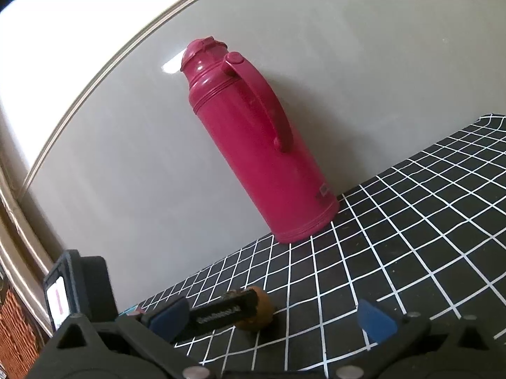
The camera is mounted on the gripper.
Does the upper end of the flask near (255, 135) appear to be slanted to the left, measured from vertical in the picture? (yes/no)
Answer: yes
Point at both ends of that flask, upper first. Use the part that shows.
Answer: (195, 39) and (311, 236)
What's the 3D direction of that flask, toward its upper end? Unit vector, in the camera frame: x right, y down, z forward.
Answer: [-0.50, -0.84, -0.19]
